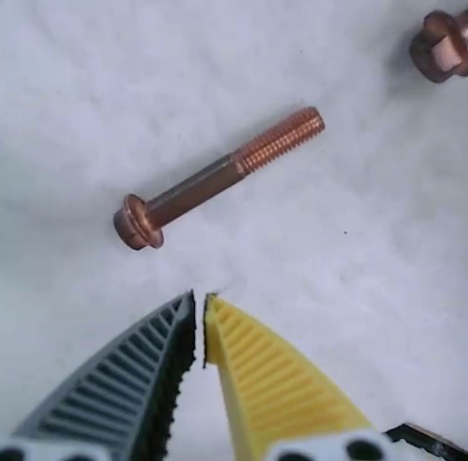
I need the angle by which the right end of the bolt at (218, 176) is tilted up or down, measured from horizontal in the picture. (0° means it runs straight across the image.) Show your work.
Ends: right (319, 114); left (120, 236)
Result: up by 32 deg
